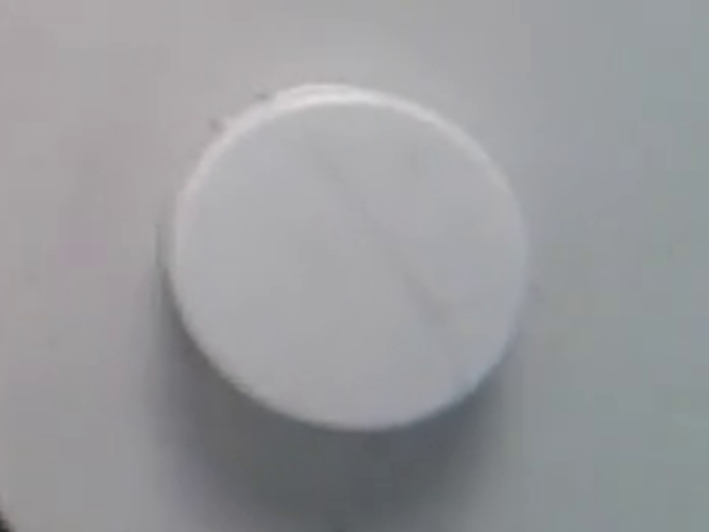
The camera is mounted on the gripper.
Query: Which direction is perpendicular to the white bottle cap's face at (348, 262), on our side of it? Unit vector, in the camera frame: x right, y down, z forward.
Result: x=0.14, y=0.07, z=-0.99
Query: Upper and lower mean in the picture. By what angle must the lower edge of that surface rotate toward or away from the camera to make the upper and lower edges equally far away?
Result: turn it 4° toward the camera
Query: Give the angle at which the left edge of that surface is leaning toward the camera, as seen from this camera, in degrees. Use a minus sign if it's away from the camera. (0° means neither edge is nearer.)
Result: 8
